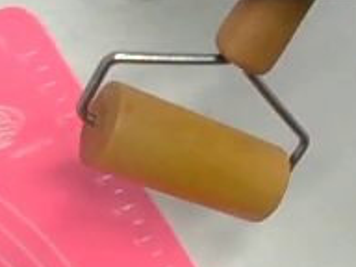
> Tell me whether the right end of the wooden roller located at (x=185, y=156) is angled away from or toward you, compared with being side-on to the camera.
away
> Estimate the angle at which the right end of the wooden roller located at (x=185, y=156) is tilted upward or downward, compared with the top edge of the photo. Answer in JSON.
{"direction": "down", "degrees": 22}
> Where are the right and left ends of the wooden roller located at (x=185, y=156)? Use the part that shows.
(x=282, y=194) and (x=87, y=117)
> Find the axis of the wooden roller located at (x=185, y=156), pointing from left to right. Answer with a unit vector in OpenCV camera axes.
x=0.87, y=0.35, z=0.36
